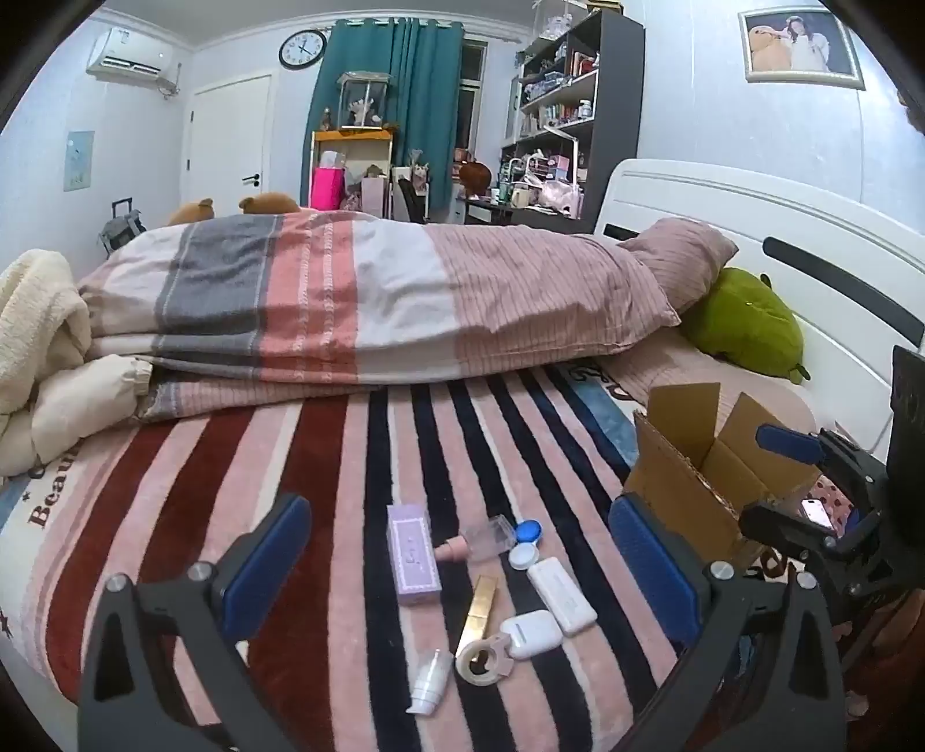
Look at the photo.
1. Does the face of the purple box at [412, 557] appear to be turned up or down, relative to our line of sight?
up
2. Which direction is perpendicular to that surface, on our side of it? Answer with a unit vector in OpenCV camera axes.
(0.10, -0.85, -0.52)
